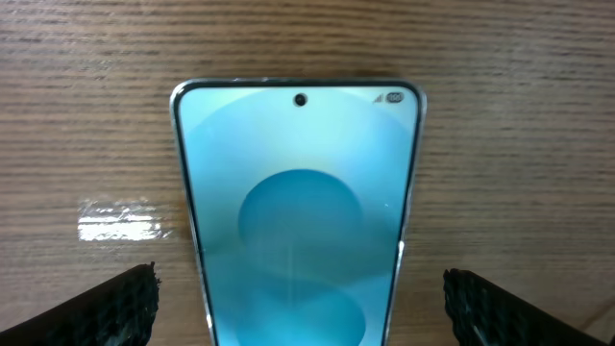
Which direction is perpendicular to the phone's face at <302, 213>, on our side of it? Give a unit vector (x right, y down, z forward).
x=0.08, y=0.39, z=-0.92
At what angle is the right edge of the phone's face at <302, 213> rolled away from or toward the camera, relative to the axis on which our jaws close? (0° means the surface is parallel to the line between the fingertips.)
5 deg away
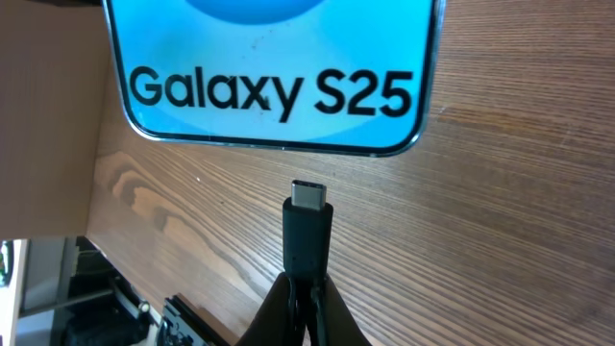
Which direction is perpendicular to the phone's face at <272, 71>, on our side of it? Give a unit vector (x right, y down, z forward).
x=-0.18, y=0.34, z=-0.92
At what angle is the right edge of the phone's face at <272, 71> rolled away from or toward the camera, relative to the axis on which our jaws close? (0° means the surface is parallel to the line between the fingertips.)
11 deg toward
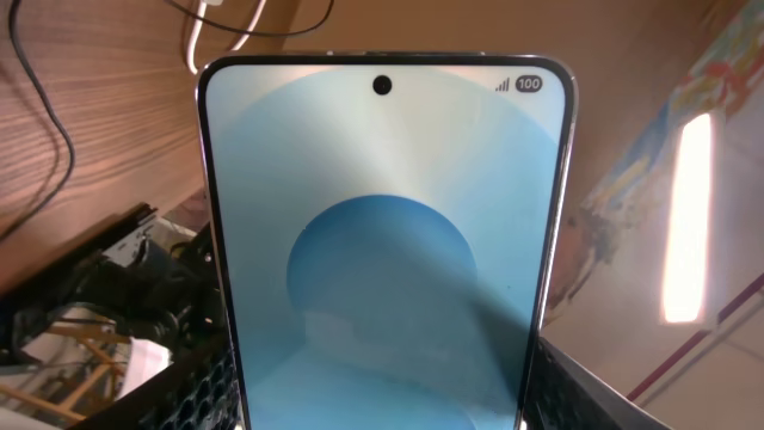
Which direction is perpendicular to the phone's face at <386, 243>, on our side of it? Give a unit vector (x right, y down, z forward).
x=-0.04, y=0.31, z=-0.95
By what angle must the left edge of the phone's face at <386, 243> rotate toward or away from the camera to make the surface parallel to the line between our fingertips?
turn it 2 deg toward the camera
